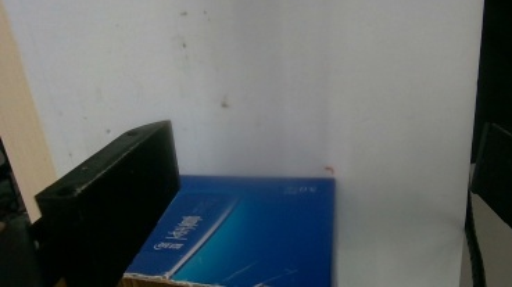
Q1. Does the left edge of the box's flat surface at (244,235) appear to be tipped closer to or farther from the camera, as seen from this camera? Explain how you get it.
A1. Normal (right, down, forward): x=-0.08, y=-0.95, z=-0.30
Result: farther from the camera

